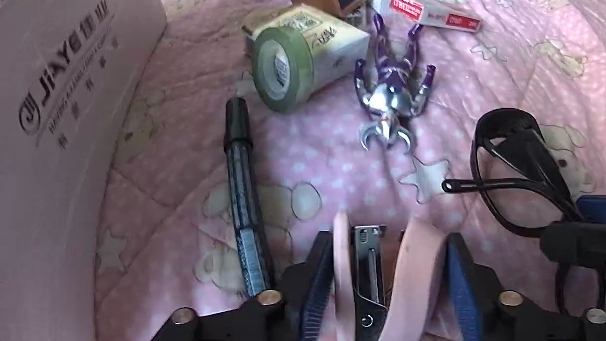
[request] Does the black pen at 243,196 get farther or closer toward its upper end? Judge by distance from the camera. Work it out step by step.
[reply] Ends: upper 235,97; lower 263,294
Axis, lower to upper (right, down, forward): (-0.22, -0.79, 0.58)
Result: Farther.
